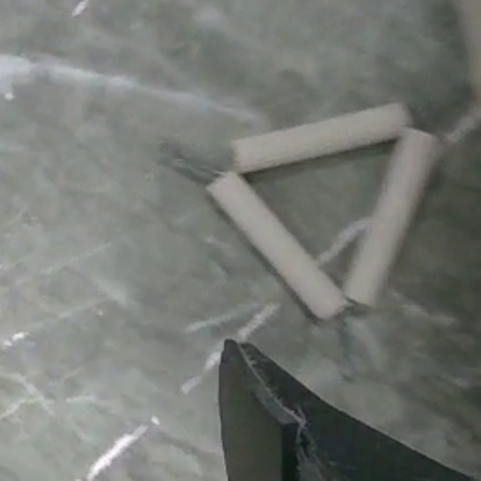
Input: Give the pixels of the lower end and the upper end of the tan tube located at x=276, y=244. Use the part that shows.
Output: x=335, y=313 and x=218, y=177
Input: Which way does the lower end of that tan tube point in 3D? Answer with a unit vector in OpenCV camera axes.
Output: (0.64, 0.75, 0.13)
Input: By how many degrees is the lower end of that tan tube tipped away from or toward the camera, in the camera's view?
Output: 9 degrees away
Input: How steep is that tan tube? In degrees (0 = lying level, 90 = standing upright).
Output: 0 degrees
